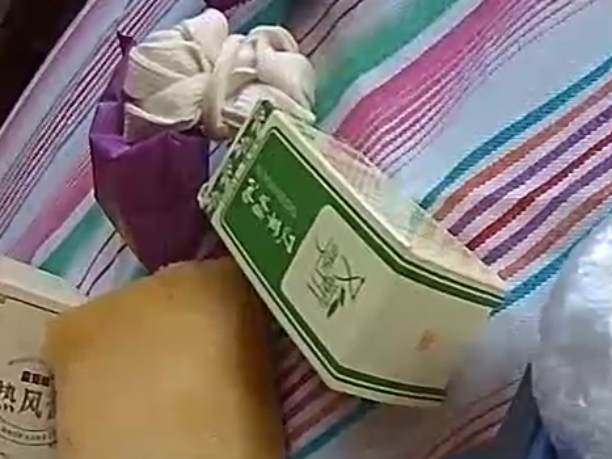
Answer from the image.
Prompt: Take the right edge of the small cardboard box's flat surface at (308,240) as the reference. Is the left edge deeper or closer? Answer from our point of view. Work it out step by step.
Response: Normal (right, down, forward): (-0.75, -0.28, -0.60)
Result: deeper

